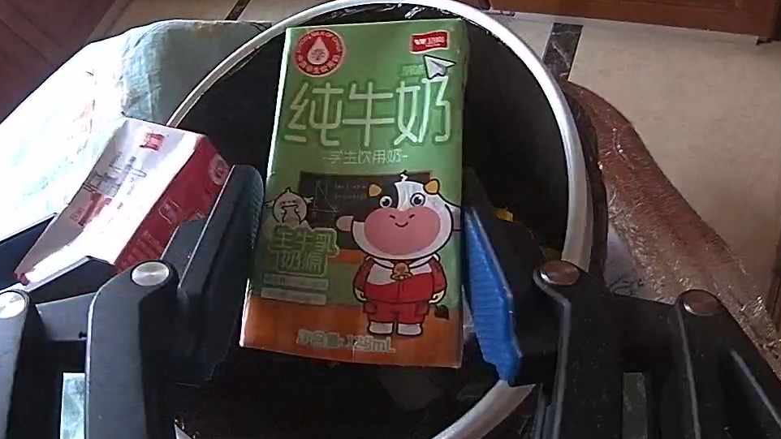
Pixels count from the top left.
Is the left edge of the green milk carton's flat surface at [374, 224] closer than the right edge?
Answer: No
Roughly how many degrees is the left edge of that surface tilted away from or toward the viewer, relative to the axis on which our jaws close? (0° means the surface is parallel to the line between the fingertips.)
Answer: 12 degrees away
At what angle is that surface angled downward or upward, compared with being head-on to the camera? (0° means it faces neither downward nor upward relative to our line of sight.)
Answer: 6 degrees up
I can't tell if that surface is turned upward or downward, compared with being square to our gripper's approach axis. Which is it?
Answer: Up
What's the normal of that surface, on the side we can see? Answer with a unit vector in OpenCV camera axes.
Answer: [-0.11, -0.11, -0.99]
